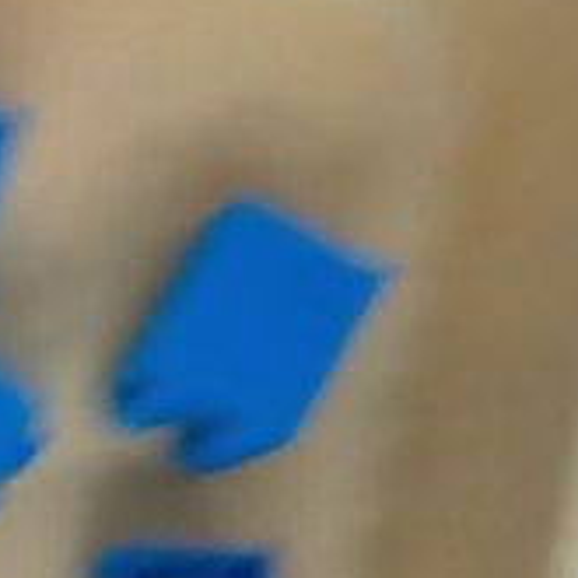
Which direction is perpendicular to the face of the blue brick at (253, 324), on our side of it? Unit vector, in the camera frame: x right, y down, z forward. x=0.33, y=-0.19, z=-0.92
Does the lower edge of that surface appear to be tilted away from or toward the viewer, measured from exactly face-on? Toward the viewer.
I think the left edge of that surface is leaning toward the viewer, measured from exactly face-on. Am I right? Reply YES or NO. YES
